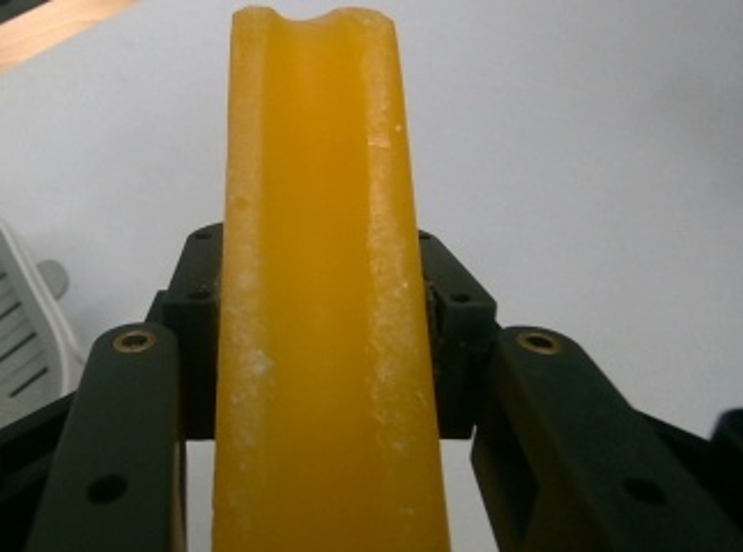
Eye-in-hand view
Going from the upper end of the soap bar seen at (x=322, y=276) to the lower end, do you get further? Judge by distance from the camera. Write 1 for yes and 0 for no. 0
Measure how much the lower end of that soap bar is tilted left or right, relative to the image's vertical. 5 deg right
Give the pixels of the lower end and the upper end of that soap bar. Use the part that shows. (x=345, y=551) and (x=299, y=3)
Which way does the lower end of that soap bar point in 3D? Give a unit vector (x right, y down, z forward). (0.11, 0.94, -0.33)
